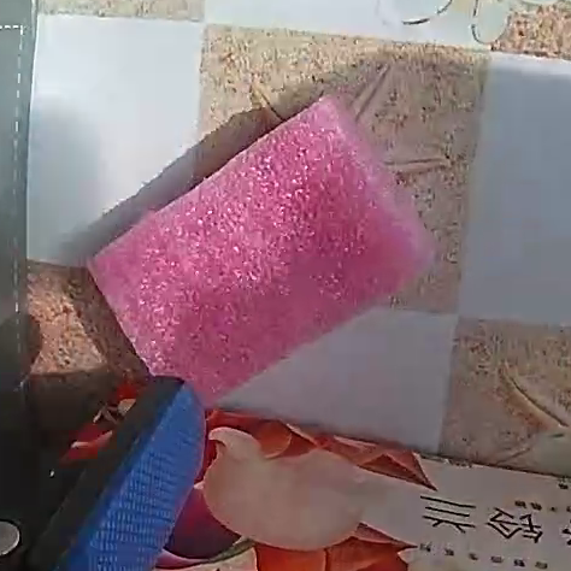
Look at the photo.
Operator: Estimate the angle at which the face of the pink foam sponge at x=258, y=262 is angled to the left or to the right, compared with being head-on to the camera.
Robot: left by 14°
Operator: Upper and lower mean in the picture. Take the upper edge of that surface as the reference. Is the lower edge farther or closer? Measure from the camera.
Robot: farther
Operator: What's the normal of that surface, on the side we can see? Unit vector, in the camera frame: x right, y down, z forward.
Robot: [-0.20, 0.33, -0.92]
